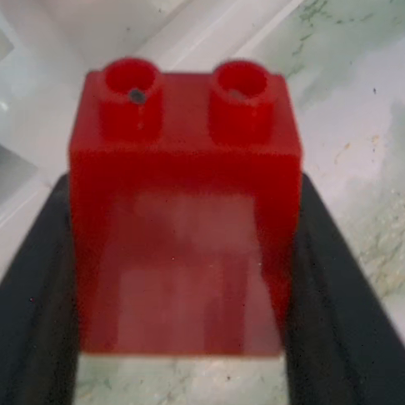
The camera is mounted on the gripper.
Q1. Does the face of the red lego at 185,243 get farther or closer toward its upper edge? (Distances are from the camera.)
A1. closer

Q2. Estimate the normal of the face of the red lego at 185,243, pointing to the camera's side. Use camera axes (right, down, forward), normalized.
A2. [0.02, 0.64, -0.77]

